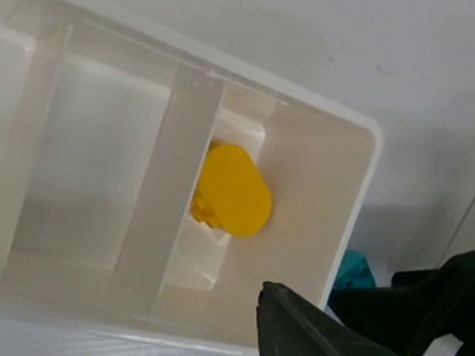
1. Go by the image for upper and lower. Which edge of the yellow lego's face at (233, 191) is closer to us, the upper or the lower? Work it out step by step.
Normal (right, down, forward): [0.48, 0.17, -0.86]
Result: Upper
